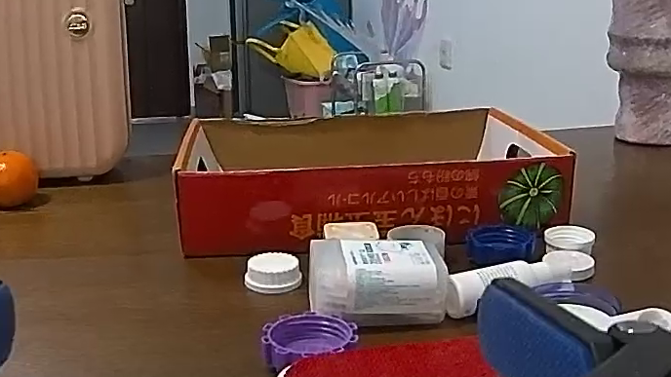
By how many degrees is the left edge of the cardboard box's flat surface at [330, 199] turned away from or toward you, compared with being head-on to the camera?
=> 6° toward me.
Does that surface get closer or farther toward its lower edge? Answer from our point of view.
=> Farther.
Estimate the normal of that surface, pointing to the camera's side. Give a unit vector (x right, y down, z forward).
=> [0.11, 0.34, -0.94]
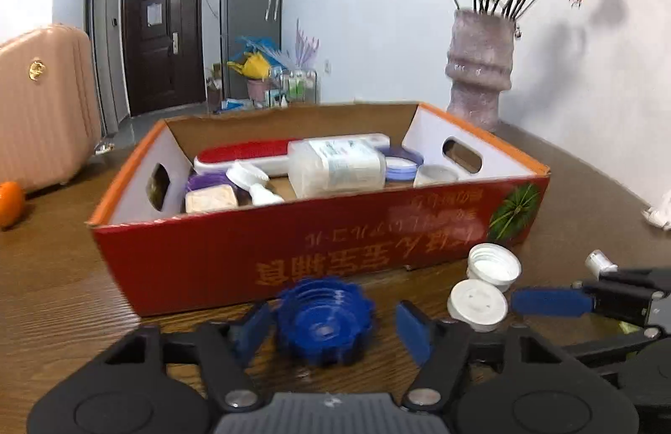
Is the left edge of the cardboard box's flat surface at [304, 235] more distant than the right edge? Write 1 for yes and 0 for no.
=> 0
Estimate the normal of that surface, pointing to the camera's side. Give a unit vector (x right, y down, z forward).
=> [0.31, 0.56, -0.77]
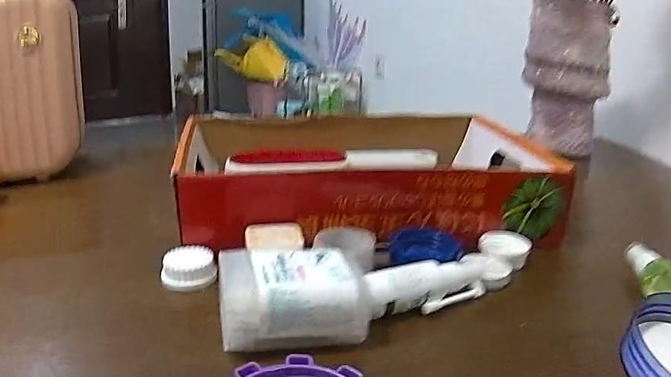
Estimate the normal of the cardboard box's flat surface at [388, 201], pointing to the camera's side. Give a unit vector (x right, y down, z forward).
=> [0.19, 0.33, -0.93]
